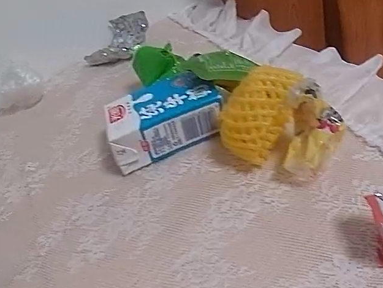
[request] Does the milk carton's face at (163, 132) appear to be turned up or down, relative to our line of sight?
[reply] Down.
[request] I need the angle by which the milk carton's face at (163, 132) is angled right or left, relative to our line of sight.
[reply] Right by 14°.
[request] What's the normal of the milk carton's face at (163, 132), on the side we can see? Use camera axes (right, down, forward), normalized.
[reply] [0.27, 0.53, -0.80]
